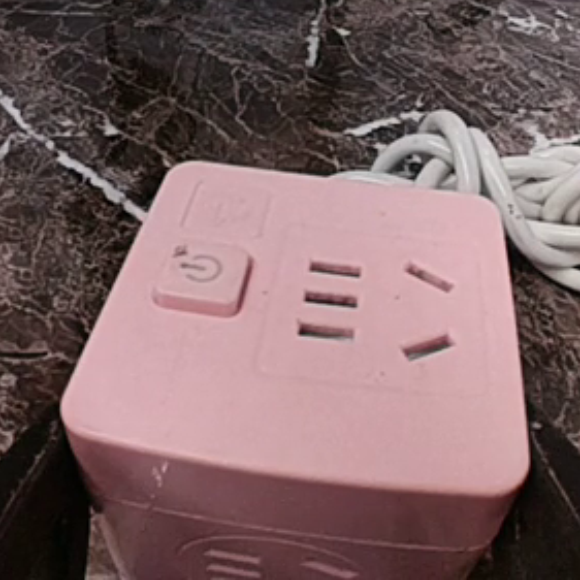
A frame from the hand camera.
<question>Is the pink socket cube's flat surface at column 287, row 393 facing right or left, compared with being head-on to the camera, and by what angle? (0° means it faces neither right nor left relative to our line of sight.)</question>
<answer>Right by 4 deg</answer>
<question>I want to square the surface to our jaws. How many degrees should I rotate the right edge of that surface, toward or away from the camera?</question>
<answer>Turn it toward the camera by 4 deg</answer>
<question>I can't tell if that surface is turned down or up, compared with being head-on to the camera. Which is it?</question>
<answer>Up</answer>
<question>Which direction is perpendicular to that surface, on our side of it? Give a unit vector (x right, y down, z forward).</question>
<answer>(0.06, -0.68, -0.73)</answer>
